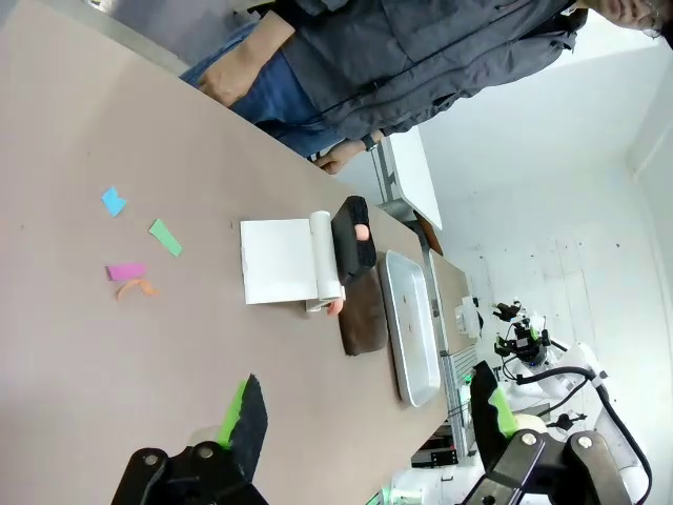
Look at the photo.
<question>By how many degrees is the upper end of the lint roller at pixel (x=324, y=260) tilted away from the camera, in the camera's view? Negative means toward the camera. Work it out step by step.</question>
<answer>Ends: upper (x=317, y=211); lower (x=331, y=308)
Axis, lower to upper (right, down, forward): (-0.15, -0.96, 0.23)
Result: 13</answer>
